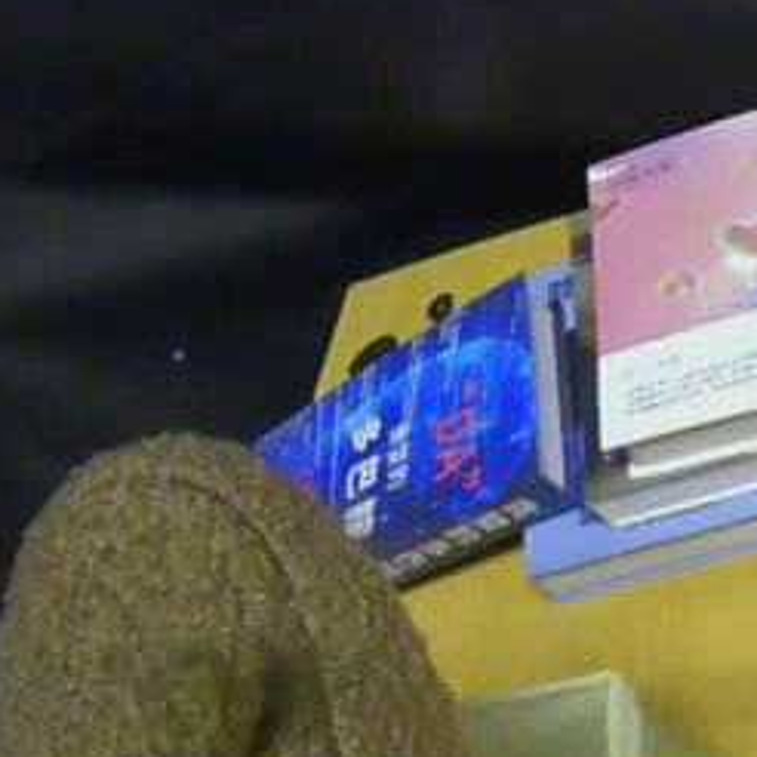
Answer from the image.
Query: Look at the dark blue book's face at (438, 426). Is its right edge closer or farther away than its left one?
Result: Closer
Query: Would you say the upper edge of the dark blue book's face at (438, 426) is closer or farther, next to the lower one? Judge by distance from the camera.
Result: Farther
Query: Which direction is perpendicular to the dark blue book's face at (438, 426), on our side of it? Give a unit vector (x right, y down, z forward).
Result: (-0.73, -0.49, -0.48)
